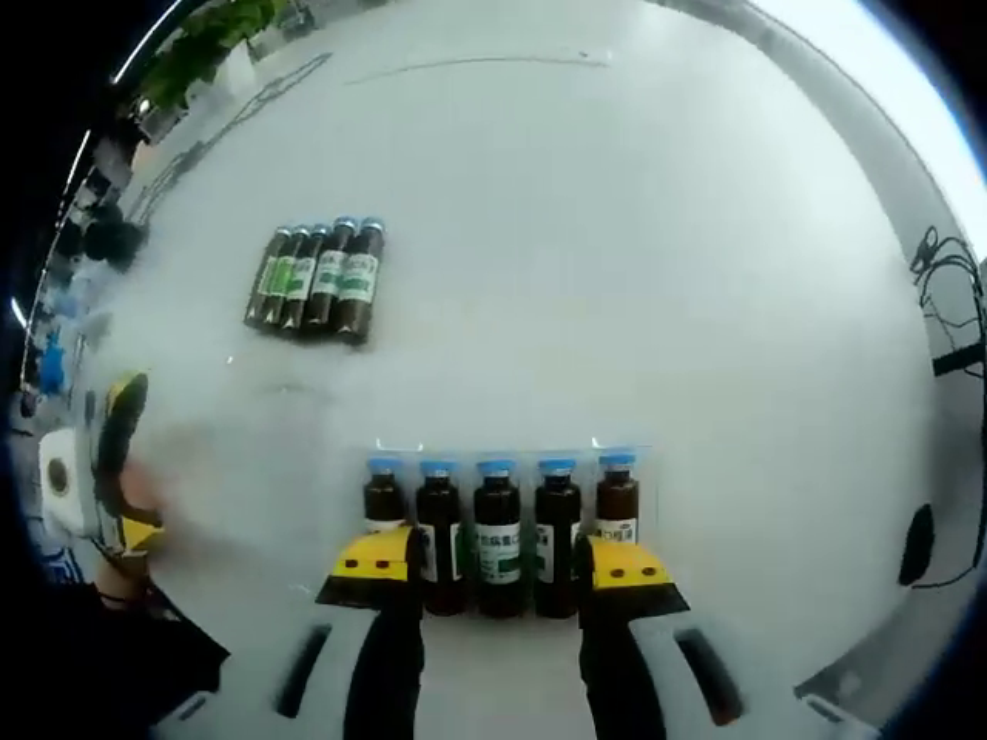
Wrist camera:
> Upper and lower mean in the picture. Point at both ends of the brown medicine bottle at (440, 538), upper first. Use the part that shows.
(437, 461) and (446, 614)
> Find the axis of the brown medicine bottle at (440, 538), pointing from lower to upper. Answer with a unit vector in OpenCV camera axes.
(-0.03, -0.95, 0.31)
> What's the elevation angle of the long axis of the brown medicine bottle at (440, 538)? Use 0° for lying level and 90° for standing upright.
6 deg.
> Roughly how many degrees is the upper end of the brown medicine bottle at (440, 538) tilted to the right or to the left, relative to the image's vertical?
Left by 3 deg.
